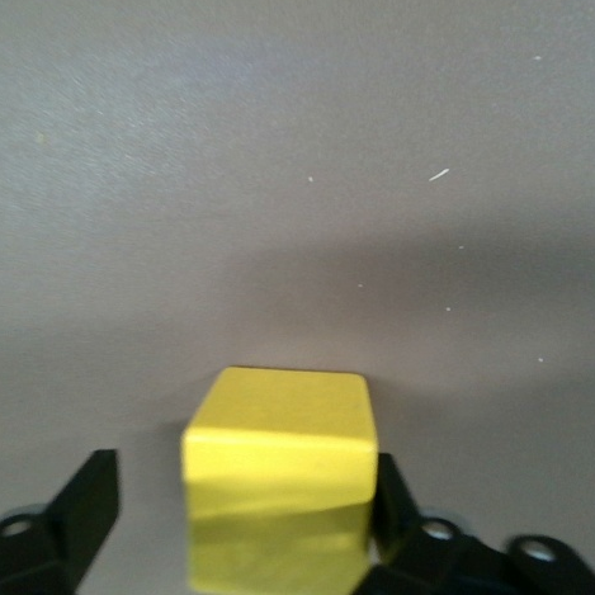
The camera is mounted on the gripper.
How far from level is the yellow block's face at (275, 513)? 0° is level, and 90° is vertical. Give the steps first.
Normal (right, down, forward): x=-0.08, y=0.21, z=-0.98
Up: x=-0.07, y=0.19, z=-0.98
Result: 1 degree
